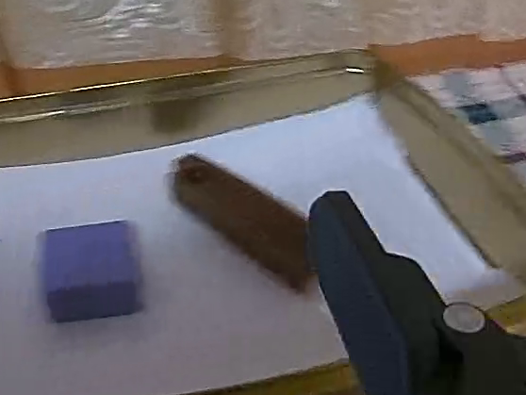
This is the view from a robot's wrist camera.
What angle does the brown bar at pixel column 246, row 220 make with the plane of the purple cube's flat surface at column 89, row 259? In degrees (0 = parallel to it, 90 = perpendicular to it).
1°
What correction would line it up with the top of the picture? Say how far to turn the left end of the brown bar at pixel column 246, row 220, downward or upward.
Turn it down by 39°
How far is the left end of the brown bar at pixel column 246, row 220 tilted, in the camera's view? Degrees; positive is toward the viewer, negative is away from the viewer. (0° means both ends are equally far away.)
-37
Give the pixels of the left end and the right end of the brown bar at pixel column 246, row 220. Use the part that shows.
column 175, row 161 and column 317, row 276
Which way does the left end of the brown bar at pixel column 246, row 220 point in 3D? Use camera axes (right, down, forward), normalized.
(-0.65, -0.49, 0.59)
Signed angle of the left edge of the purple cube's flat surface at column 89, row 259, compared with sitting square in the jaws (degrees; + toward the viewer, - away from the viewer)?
-6
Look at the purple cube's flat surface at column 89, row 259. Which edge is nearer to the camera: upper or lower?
Lower
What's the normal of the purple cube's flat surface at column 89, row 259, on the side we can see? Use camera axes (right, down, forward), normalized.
(0.01, -0.78, -0.62)
